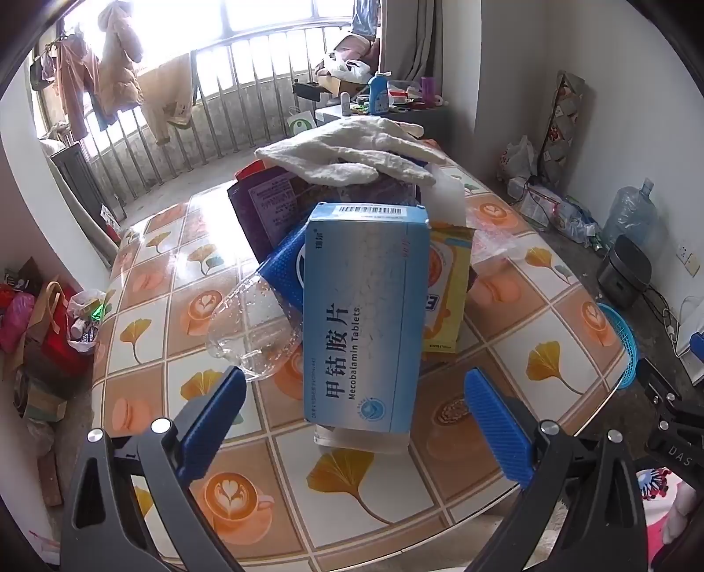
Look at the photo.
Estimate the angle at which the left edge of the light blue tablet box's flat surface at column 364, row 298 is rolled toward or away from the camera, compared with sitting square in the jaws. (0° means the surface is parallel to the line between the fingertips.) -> Away by 6°.
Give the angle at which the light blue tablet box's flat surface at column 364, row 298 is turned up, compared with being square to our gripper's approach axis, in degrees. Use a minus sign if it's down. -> 4
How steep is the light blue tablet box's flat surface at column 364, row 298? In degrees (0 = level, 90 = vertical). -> 50°.
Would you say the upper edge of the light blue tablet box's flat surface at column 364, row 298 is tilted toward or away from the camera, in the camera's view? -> Toward.
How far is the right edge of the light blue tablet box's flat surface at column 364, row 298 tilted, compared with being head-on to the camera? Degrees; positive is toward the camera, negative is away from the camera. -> 3
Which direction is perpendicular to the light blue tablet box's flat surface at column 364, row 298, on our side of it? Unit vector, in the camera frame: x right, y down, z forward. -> [-0.10, 0.15, -0.98]
